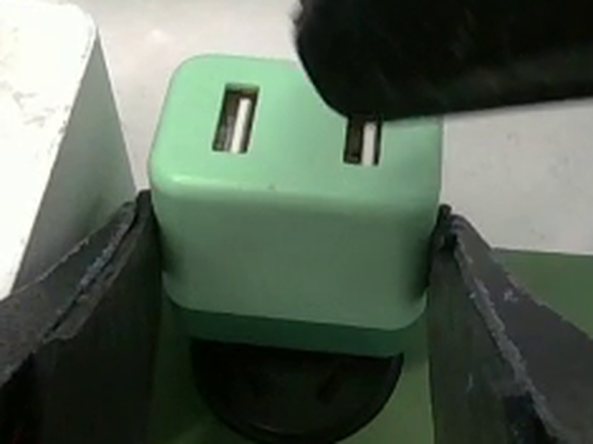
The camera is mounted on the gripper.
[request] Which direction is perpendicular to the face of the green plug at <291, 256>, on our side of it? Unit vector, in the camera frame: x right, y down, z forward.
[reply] [-0.08, 0.77, -0.63]
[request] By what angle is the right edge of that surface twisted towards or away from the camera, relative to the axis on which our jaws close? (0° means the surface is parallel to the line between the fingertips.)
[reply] 2 deg towards
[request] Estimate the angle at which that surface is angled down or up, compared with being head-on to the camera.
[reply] 52 deg down
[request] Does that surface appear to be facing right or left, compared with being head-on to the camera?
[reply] left
